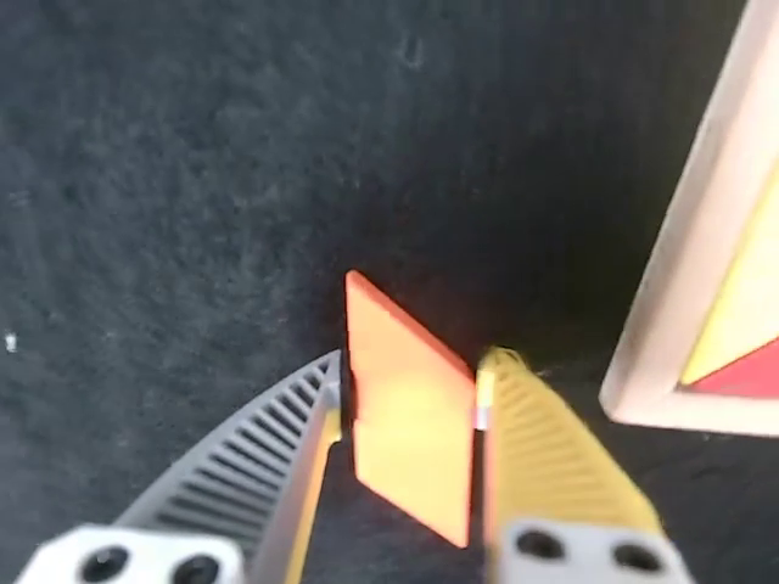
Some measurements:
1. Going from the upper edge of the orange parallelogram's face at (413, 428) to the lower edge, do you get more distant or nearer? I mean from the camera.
More distant
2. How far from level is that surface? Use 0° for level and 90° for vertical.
7°
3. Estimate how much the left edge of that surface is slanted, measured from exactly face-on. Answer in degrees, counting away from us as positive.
4
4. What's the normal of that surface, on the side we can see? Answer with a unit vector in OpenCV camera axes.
(-0.08, 0.49, -0.87)
